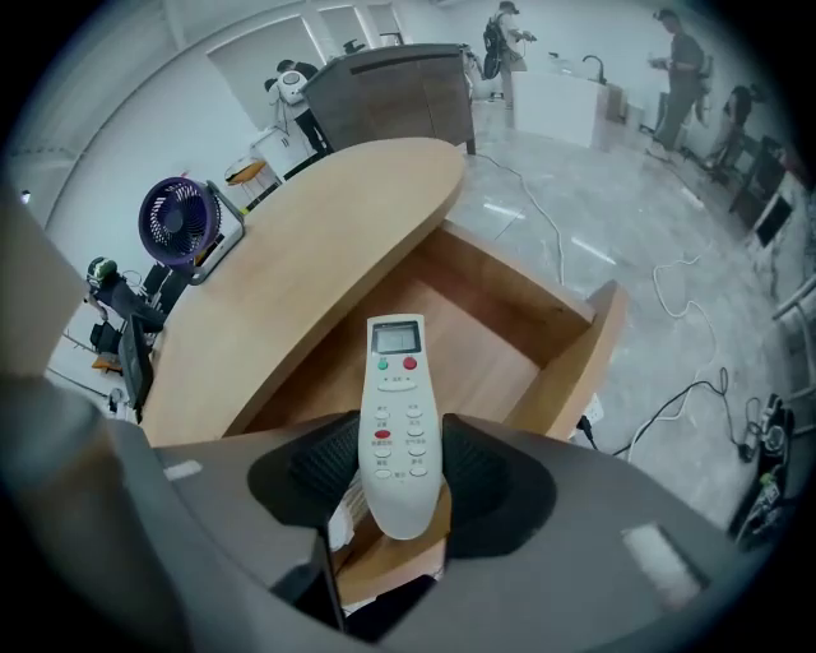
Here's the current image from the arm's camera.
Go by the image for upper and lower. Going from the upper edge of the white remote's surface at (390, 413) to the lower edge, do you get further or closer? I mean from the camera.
Closer.
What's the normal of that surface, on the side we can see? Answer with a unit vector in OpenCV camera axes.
x=-0.03, y=-0.57, z=-0.82
